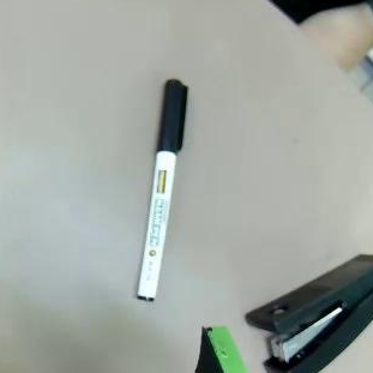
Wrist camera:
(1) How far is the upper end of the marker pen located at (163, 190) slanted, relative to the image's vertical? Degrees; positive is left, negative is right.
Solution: -8
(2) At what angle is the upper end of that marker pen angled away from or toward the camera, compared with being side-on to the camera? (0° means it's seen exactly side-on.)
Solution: away by 12 degrees
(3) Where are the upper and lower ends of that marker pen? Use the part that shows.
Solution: (177, 79) and (144, 300)
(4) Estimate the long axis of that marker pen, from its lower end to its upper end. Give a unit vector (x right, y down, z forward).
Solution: [0.14, -0.97, 0.21]
